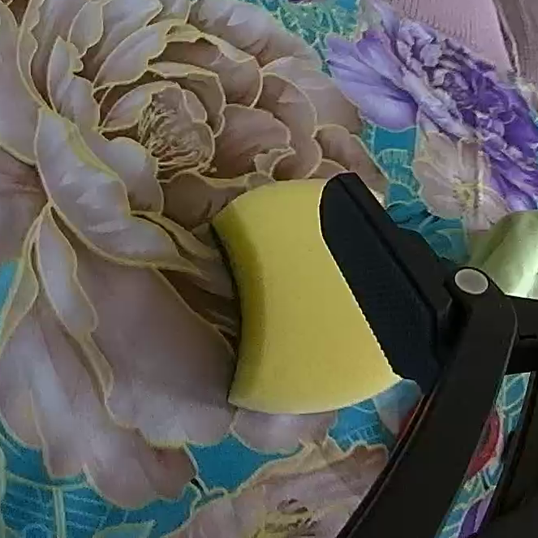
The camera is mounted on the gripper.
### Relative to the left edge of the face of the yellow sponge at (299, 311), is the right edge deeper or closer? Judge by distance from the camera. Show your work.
Normal (right, down, forward): [0.36, -0.27, -0.89]
Result: deeper

